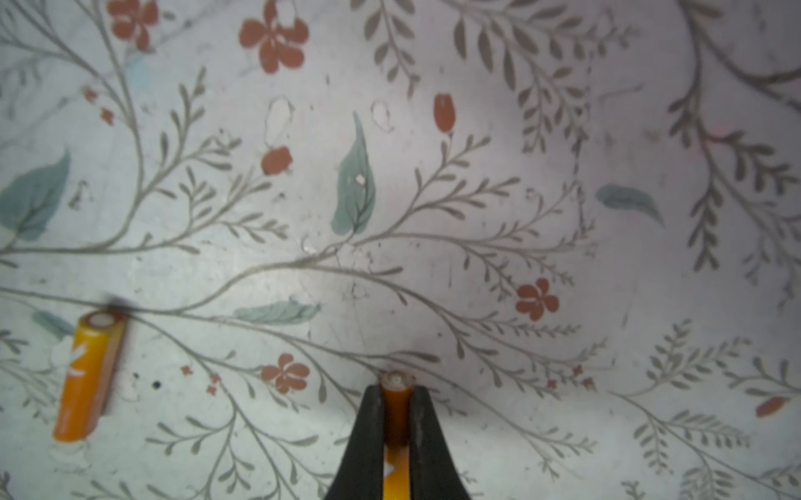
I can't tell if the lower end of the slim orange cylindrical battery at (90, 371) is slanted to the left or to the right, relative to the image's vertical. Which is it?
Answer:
Left.
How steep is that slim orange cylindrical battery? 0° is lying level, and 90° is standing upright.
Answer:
1°.
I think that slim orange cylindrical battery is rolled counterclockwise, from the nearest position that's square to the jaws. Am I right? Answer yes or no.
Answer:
No.
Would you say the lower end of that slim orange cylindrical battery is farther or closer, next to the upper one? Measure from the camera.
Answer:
Farther.
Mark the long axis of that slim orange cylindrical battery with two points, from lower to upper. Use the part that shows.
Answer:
(72, 441) and (106, 310)
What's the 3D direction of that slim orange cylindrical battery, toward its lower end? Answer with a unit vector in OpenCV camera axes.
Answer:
[-0.44, 0.87, 0.21]
